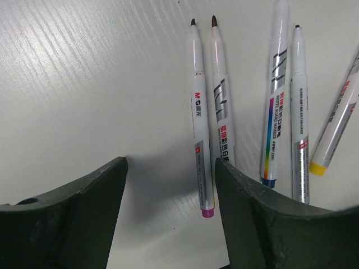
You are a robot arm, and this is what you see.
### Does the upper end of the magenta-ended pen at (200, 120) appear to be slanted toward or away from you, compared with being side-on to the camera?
toward

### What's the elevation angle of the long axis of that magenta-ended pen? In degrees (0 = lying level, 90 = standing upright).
3°

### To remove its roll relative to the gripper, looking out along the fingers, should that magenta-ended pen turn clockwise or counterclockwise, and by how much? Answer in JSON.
{"turn": "CW", "degrees": 7}

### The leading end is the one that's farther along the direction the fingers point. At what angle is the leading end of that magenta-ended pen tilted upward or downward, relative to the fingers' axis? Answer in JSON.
{"direction": "up", "degrees": 51}

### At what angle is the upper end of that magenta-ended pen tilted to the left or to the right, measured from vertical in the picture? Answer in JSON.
{"direction": "left", "degrees": 5}

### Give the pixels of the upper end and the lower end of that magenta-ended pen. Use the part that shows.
(191, 19) and (208, 217)

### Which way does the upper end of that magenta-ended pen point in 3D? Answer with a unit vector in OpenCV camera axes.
(-0.10, -0.98, -0.18)

